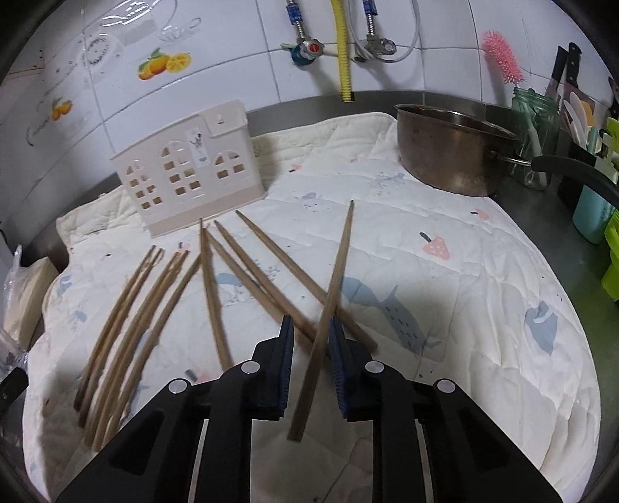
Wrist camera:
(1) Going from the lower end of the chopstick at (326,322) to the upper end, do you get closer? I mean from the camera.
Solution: no
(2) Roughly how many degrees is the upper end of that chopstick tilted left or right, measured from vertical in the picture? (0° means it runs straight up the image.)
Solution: 14 degrees right
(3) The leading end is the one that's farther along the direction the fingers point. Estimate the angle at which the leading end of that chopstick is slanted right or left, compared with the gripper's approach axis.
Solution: 16 degrees right
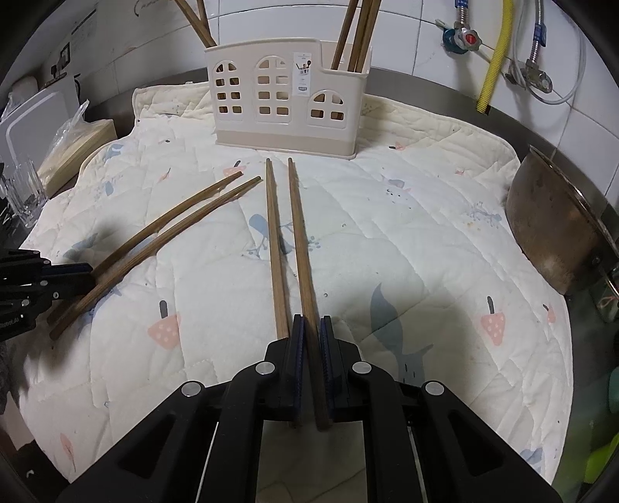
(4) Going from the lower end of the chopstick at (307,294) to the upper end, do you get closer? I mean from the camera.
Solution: no
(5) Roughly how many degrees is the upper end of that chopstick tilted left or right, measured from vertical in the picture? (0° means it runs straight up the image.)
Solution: 7 degrees left
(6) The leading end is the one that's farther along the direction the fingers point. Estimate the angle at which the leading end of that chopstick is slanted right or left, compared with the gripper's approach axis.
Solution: 8 degrees left
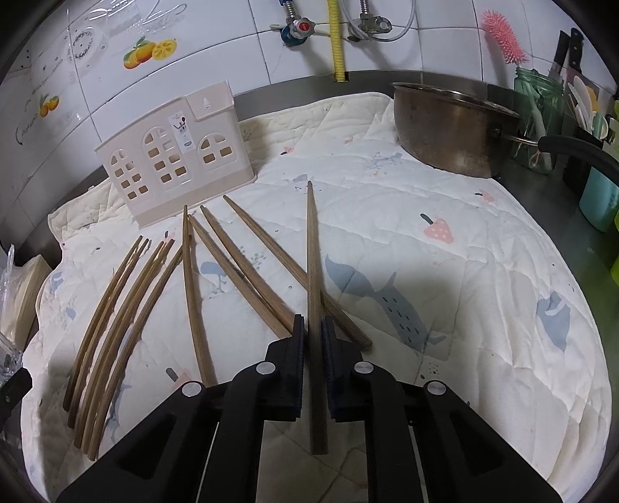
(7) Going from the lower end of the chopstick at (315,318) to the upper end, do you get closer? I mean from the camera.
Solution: no
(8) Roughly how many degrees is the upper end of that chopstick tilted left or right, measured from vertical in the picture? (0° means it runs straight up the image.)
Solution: 2 degrees left
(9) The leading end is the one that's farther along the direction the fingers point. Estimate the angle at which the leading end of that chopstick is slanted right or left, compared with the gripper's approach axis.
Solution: 1 degree left
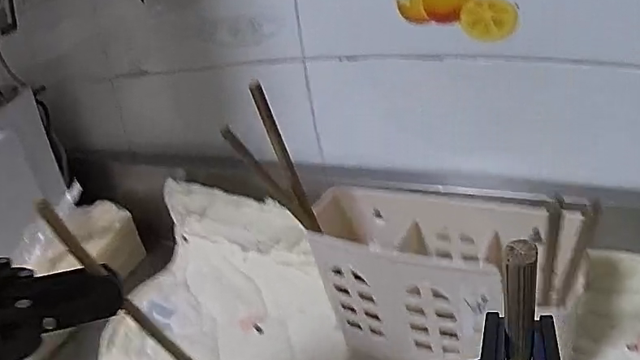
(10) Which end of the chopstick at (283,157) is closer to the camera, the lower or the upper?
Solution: upper
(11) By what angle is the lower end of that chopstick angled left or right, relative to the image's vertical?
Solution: 23 degrees right
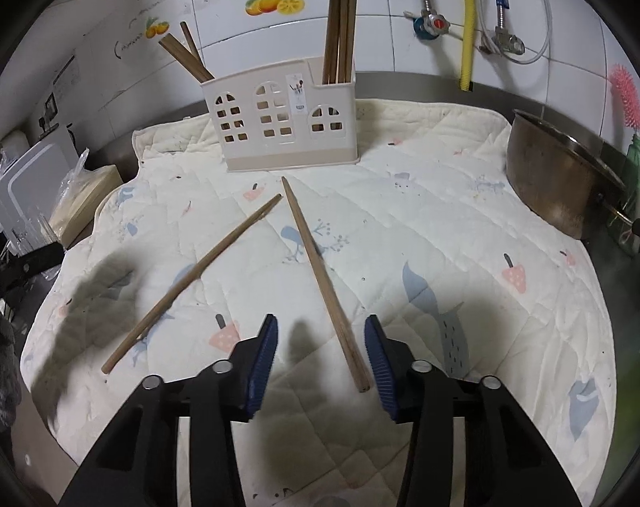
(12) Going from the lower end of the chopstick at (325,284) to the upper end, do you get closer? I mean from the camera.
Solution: no
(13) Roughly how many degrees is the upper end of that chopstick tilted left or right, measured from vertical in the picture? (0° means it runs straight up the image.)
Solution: 21 degrees left
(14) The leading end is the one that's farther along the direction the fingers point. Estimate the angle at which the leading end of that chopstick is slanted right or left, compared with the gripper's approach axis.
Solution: 19 degrees left
